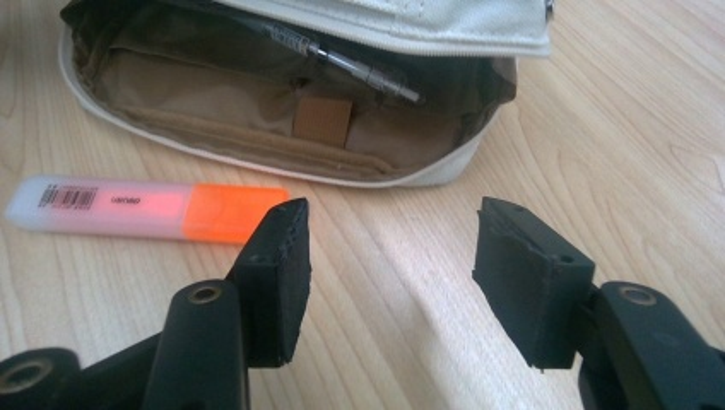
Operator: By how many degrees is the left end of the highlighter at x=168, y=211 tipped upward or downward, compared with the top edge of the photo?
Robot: 3° up
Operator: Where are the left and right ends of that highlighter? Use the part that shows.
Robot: x=6, y=202 and x=287, y=217
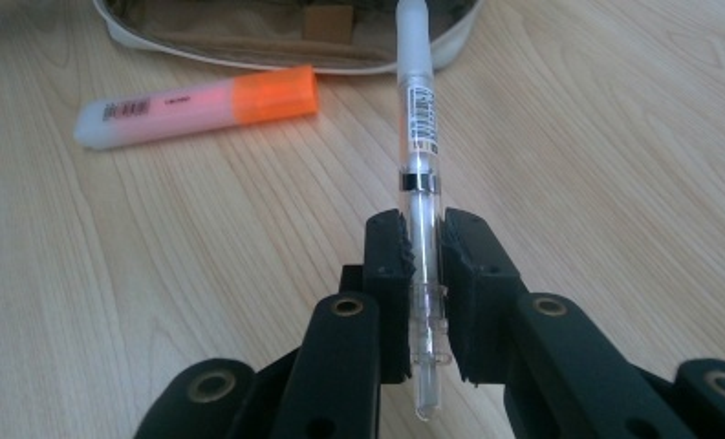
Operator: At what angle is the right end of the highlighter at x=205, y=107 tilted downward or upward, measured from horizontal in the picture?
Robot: 11° up
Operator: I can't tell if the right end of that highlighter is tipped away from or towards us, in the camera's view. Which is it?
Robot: Towards
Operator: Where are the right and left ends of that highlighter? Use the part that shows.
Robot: x=316, y=86 and x=72, y=133
